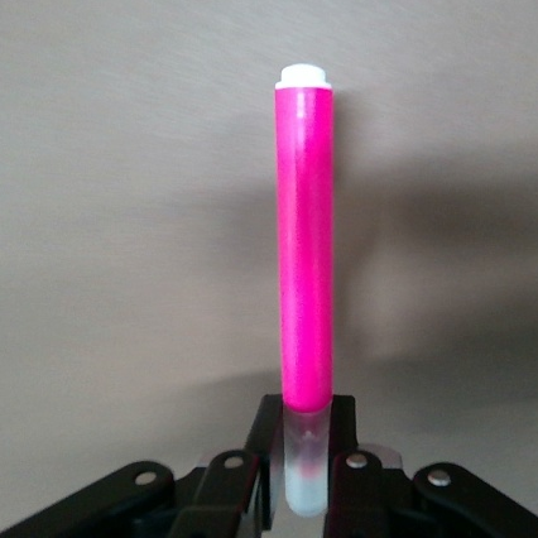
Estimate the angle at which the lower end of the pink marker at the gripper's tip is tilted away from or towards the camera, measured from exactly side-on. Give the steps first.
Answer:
Ends: lower (308, 412); upper (302, 64)
Axis, upper to lower (right, down, forward): (0.03, 0.97, 0.23)
Result: Away by 11 deg.
